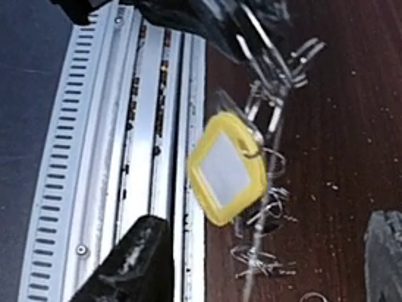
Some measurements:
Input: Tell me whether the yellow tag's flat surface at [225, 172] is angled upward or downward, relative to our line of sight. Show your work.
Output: Normal (right, down, forward): (-0.82, 0.30, -0.48)
Result: Down
